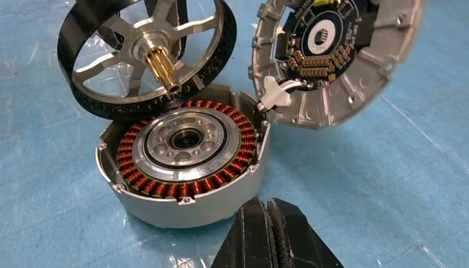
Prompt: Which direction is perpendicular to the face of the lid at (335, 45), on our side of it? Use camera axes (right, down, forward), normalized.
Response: [-0.84, -0.11, -0.54]

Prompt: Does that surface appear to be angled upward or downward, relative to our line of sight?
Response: up

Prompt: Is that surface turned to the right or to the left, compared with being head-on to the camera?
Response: left

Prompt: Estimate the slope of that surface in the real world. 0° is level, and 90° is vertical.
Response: 61 degrees

